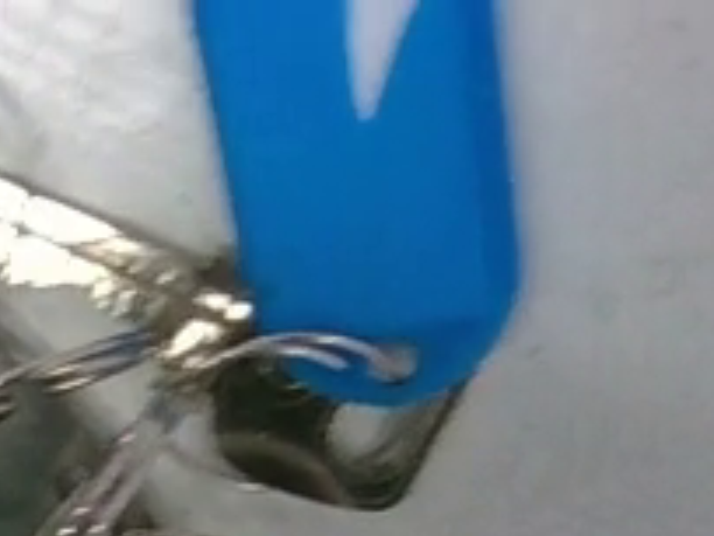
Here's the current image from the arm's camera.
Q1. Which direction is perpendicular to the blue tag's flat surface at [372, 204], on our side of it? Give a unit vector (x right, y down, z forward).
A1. [-0.09, 0.33, -0.94]

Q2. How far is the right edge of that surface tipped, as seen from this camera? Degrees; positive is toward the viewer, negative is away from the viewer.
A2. 5

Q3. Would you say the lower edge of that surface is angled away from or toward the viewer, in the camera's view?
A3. Away

